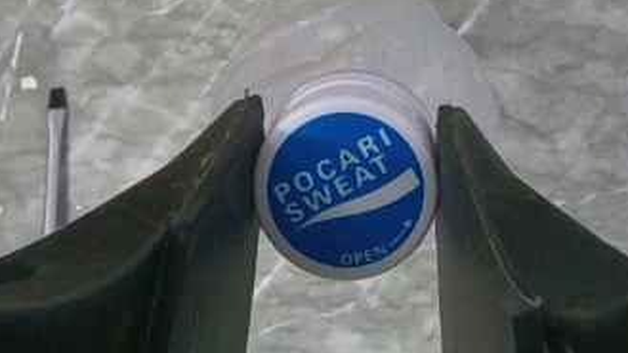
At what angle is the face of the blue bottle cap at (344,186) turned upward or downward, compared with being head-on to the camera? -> down by 12 degrees
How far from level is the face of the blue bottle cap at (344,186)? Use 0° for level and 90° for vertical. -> 4 degrees
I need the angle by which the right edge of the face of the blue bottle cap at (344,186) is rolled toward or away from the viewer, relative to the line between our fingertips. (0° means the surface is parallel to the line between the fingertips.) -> away by 1 degree
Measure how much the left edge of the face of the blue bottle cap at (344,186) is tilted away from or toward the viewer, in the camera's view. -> away by 2 degrees
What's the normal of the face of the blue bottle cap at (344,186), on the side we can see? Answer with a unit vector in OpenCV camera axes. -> x=-0.08, y=0.20, z=-0.98
